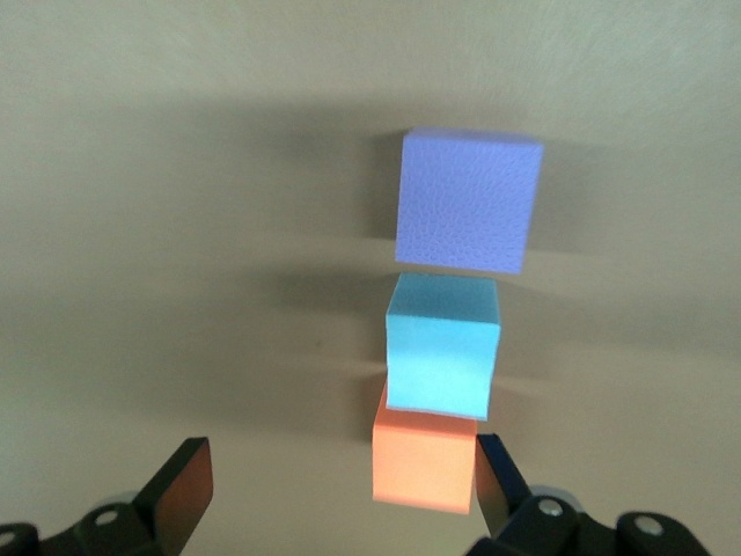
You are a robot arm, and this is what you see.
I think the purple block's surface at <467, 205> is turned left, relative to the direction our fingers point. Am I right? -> yes
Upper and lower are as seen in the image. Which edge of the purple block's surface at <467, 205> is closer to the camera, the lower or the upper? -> upper
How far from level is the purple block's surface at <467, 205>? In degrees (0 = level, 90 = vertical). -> 2°
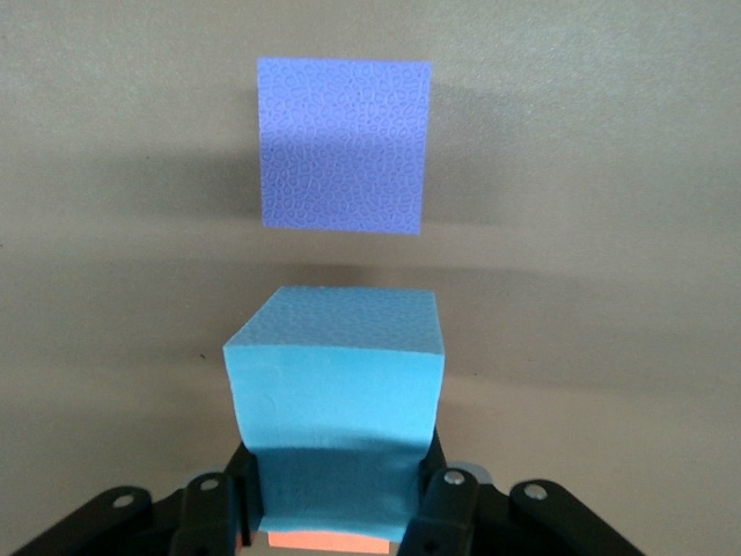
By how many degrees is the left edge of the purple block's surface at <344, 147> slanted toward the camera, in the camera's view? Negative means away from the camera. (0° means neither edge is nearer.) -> -8
